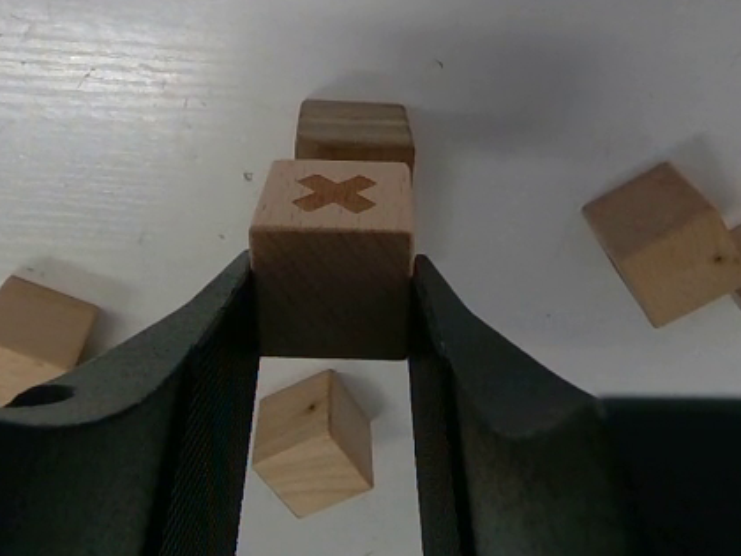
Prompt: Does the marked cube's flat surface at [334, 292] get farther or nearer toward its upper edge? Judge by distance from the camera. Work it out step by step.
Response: Normal (right, down, forward): x=-0.01, y=0.50, z=-0.86
Result: Nearer.

